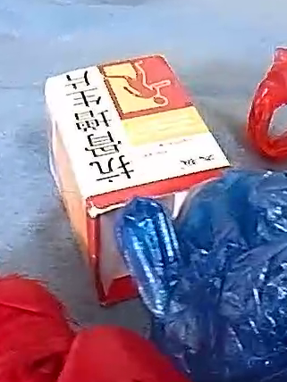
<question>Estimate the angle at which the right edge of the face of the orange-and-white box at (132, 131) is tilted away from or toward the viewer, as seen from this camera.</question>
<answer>0 degrees.</answer>
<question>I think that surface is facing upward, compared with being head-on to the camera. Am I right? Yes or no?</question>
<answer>Yes.</answer>
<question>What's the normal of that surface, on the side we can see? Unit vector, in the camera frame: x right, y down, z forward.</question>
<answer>[0.01, -0.73, -0.68]</answer>
